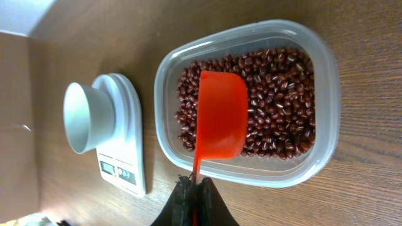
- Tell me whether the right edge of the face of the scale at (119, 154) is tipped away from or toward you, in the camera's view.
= toward
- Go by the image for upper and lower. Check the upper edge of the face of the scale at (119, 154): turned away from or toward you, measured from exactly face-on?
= toward
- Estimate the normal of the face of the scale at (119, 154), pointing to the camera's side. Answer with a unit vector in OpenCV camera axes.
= (-0.63, 0.18, -0.75)
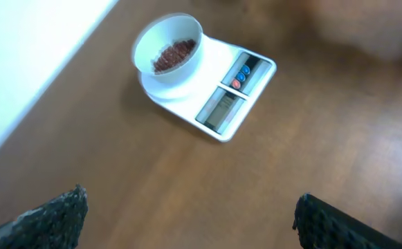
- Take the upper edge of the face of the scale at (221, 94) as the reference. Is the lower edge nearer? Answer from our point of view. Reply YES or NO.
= YES
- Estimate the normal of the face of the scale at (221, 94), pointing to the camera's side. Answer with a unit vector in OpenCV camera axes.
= (-0.24, -0.37, -0.90)
